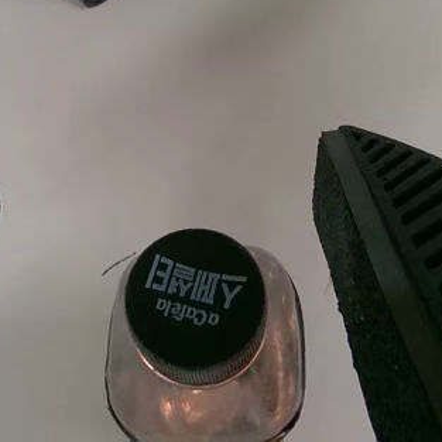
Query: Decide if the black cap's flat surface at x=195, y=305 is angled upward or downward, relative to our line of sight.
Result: upward
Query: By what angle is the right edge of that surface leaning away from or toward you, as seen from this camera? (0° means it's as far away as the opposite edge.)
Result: toward me by 5 deg
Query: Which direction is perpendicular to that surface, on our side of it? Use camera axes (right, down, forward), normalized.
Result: x=-0.05, y=-0.37, z=-0.93
